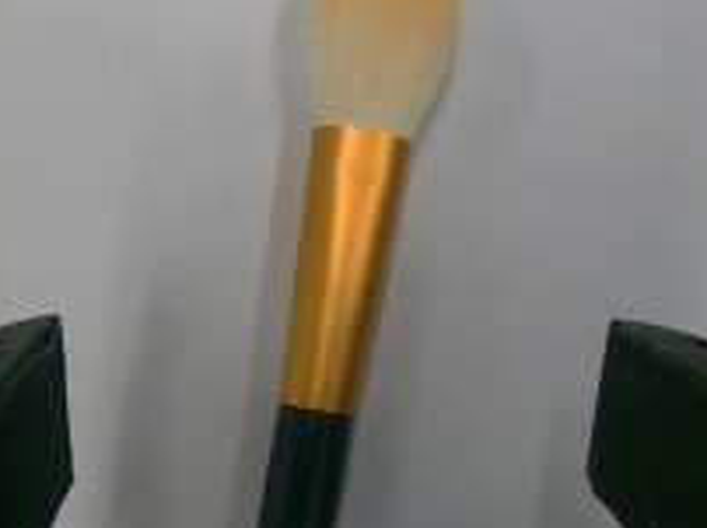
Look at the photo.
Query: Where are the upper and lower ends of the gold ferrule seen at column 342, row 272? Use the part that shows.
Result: column 367, row 129 and column 317, row 409
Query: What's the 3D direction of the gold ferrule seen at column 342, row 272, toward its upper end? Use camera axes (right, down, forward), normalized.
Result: [0.17, -0.98, 0.08]
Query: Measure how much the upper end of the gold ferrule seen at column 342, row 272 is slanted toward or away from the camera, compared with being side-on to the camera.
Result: Away from the camera by 4 degrees.
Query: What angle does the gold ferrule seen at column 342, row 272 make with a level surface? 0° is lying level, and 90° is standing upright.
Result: 1 degree.
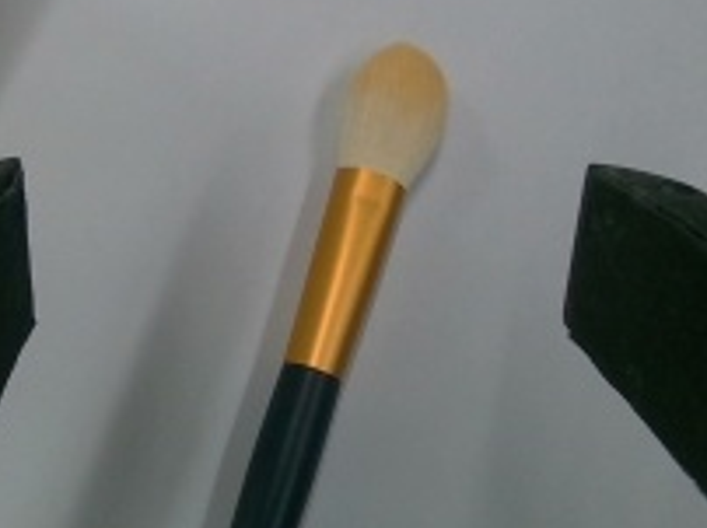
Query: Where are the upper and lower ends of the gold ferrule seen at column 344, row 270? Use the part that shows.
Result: column 375, row 172 and column 313, row 370
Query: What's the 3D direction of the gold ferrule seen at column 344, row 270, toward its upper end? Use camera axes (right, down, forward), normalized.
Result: [0.28, -0.90, 0.34]
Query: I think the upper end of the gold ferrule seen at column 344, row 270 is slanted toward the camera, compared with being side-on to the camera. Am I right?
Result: No.
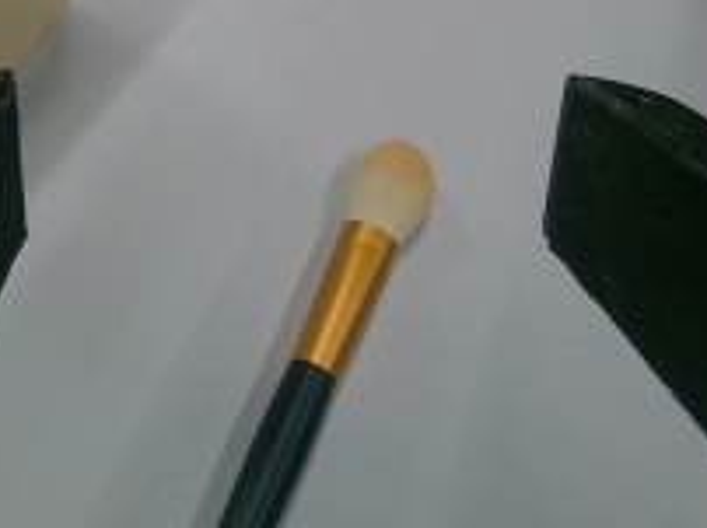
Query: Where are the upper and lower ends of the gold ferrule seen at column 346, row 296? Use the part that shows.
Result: column 374, row 227 and column 317, row 368
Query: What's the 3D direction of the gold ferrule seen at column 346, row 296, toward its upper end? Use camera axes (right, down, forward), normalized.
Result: [0.32, -0.77, 0.55]
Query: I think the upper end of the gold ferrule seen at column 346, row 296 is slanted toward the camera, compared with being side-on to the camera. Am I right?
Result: No.
